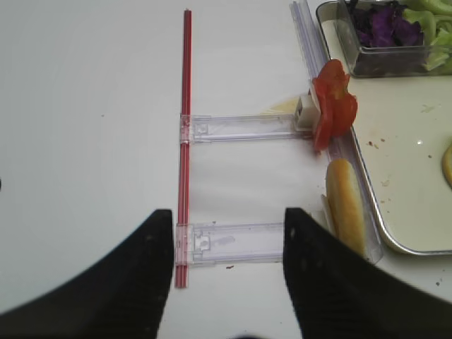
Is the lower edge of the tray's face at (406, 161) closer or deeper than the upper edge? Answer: Closer
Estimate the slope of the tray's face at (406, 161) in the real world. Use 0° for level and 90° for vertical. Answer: 0°
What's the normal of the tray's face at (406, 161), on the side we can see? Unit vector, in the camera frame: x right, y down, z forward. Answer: (-0.01, -0.50, -0.86)
